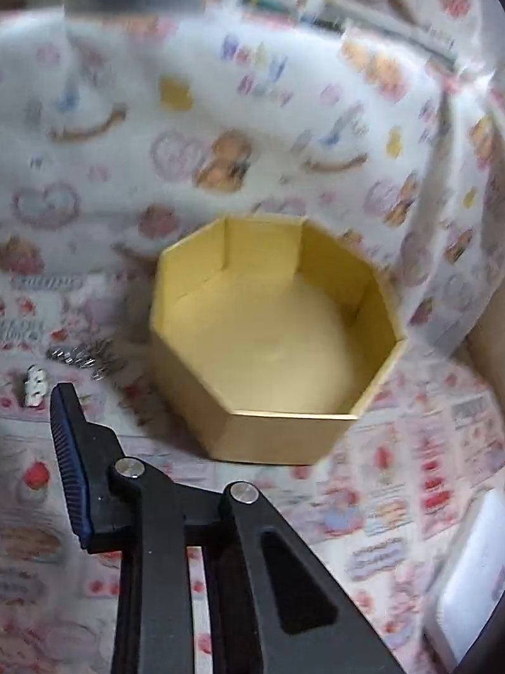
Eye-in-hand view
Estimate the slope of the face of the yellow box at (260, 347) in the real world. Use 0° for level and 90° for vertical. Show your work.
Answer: Normal (right, down, forward): (0.20, -0.63, -0.75)
Up: (0.27, -0.61, -0.74)
Result: 5°
